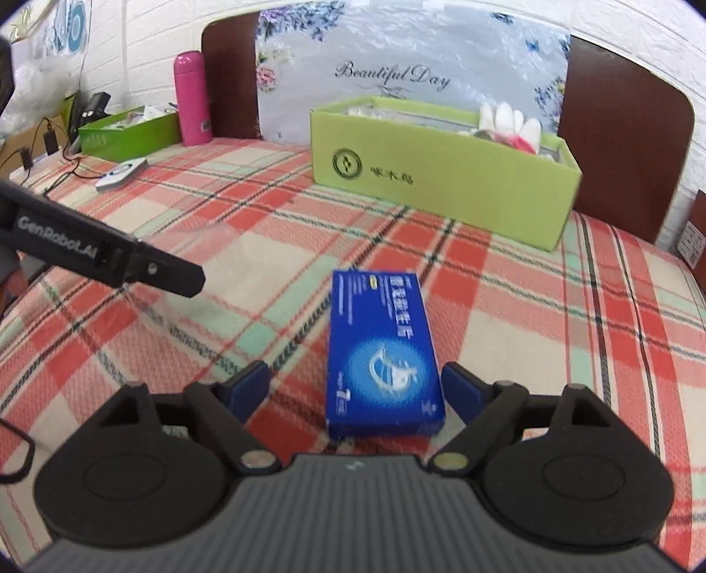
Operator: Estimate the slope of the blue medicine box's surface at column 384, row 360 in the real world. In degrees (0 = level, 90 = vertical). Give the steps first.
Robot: Normal (right, down, forward): [0.04, -0.75, -0.67]
Up: [0.04, -0.76, -0.65]
Result: 1 degree
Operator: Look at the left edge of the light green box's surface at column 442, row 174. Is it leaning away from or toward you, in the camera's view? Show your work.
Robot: Normal (right, down, forward): [-0.47, 0.60, -0.65]
Result: away
